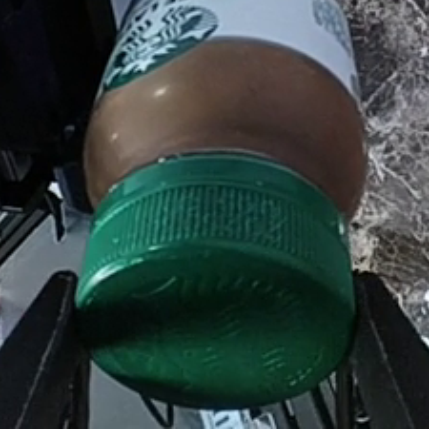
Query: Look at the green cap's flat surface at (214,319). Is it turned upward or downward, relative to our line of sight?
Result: down
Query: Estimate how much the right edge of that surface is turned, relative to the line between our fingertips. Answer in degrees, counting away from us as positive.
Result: -3
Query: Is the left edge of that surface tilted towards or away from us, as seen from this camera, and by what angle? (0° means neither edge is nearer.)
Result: 4 deg away
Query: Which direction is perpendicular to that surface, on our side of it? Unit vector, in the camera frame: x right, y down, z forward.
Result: (-0.05, 0.57, -0.82)
